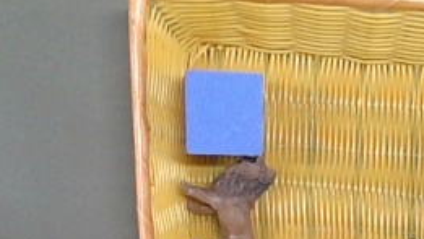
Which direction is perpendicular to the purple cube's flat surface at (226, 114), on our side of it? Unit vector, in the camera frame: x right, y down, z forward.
(-0.06, -0.09, -0.99)
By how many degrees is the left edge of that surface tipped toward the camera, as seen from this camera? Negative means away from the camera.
-2
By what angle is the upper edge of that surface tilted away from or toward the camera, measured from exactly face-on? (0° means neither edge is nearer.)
Away by 6°
